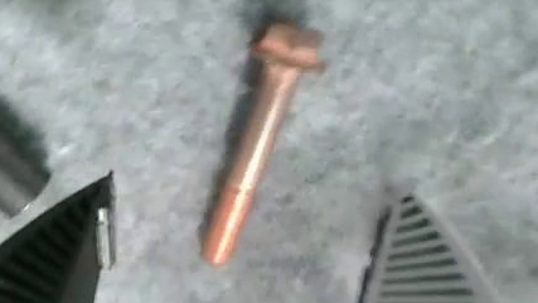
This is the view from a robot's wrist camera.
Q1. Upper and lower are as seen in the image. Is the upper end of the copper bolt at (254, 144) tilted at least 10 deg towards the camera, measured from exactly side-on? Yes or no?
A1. yes

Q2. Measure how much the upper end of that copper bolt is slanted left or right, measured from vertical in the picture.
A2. 20 deg right

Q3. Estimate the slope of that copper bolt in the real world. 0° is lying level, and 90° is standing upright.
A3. 5 deg

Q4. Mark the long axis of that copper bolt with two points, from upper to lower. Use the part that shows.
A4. (299, 24) and (210, 263)

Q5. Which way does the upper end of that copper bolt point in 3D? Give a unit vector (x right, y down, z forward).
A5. (0.33, -0.87, -0.36)

